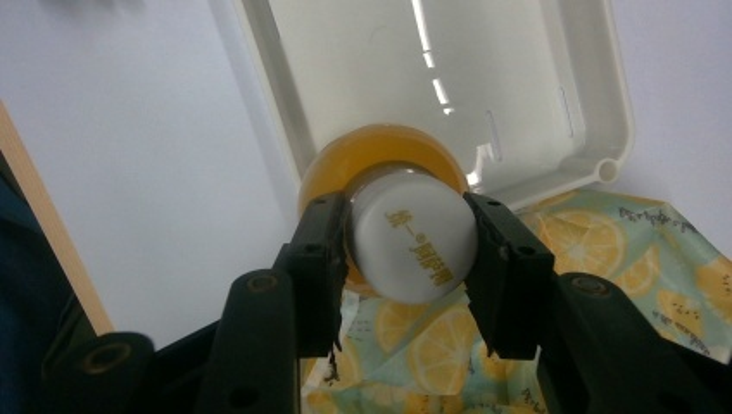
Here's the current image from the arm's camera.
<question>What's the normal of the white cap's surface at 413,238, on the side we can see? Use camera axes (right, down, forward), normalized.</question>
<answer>[0.08, 0.02, -1.00]</answer>
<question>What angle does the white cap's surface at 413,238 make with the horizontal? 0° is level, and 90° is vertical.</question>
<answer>7 degrees</answer>
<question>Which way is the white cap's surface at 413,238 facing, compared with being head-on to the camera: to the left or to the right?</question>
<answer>to the right</answer>
